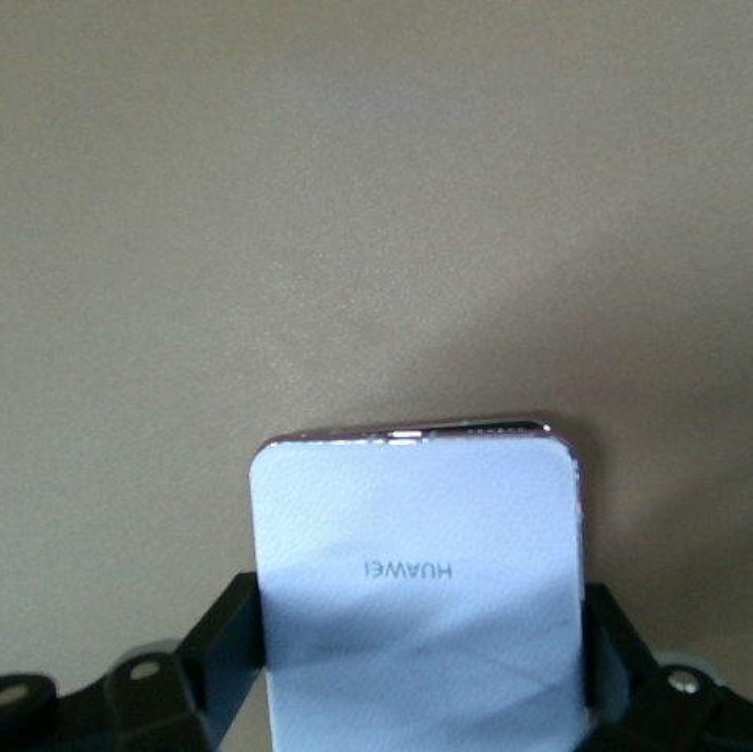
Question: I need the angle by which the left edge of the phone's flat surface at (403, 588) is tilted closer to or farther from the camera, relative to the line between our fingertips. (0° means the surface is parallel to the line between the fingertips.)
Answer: farther by 8 deg

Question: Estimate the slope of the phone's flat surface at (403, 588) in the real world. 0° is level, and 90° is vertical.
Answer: 2 deg

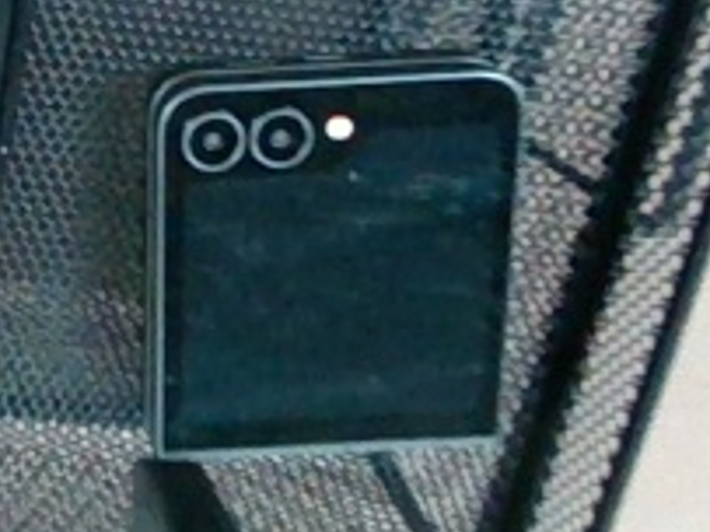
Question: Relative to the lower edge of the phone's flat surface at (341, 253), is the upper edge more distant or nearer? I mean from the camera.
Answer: nearer

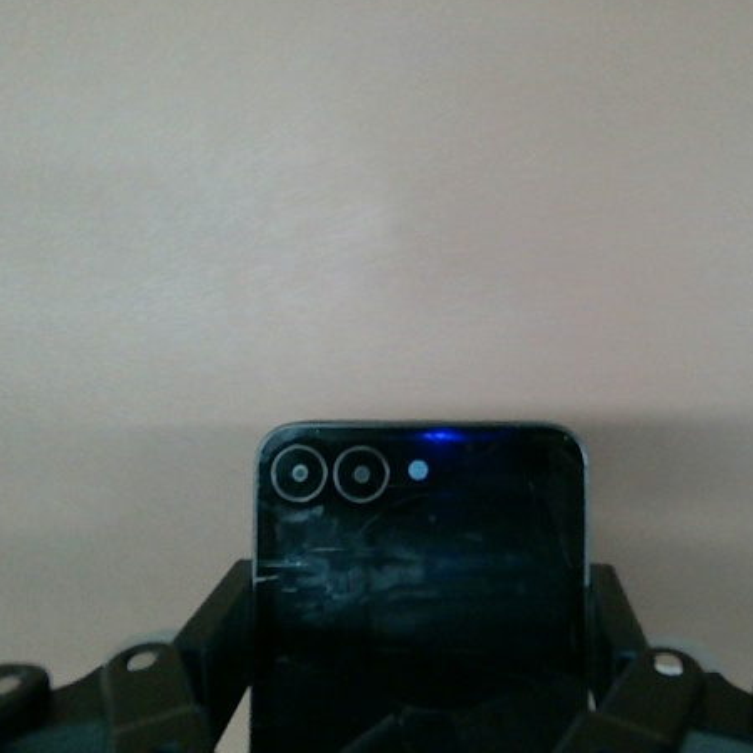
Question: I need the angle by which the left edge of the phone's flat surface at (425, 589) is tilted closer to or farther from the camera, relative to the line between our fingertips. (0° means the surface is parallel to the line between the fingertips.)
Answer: closer by 1 deg

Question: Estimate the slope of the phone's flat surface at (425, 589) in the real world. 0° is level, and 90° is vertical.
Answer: 6 deg

